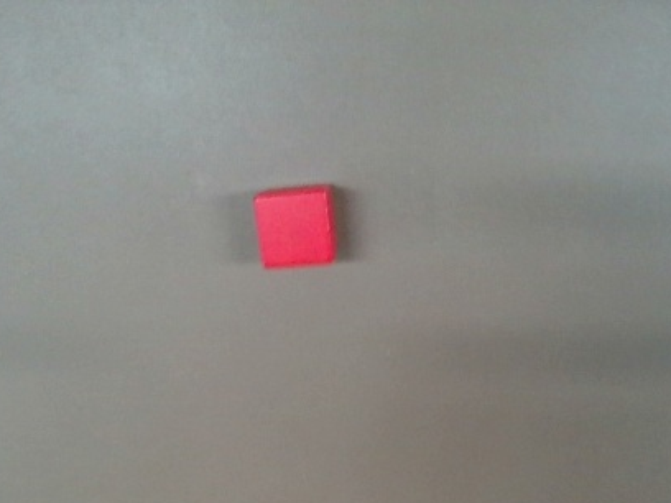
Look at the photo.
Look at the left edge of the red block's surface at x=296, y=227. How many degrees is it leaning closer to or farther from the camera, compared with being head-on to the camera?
6° farther
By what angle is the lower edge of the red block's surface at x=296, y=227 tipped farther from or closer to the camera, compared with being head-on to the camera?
8° farther
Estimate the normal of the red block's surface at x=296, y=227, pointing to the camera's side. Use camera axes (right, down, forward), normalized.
(-0.05, 0.17, -0.98)
